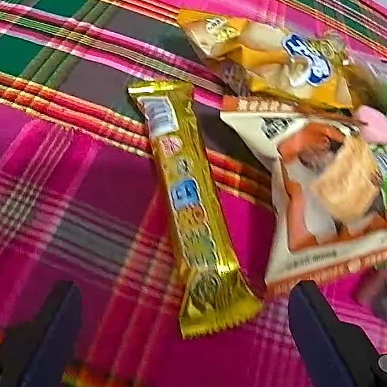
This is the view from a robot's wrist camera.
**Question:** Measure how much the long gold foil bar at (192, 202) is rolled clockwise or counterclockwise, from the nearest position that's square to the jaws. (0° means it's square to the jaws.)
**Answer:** CCW by 16°

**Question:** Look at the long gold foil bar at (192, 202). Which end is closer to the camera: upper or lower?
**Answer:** lower

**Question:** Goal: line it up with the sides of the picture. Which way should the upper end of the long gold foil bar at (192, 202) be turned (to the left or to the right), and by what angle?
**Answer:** turn it right by 14°

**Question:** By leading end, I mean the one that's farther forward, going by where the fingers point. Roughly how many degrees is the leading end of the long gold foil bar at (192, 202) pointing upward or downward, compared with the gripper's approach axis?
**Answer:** up by 48°

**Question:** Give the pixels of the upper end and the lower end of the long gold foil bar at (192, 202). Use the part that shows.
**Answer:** (160, 74) and (223, 330)

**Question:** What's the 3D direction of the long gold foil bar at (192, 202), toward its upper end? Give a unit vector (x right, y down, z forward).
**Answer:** x=-0.22, y=-0.88, z=0.42

